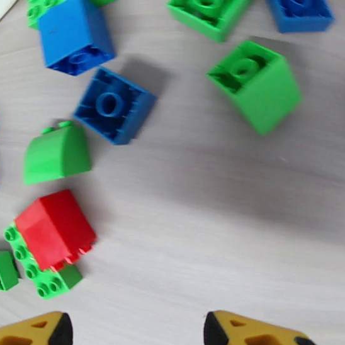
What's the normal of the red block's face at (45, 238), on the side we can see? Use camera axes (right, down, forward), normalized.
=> [-0.21, 0.11, -0.97]
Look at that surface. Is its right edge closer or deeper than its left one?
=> Closer
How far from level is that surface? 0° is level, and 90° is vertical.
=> 2 deg
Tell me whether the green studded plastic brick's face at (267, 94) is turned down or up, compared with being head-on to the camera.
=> Down
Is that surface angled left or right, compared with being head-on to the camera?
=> Right
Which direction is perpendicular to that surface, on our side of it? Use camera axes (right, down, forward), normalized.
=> [0.26, 0.61, -0.75]
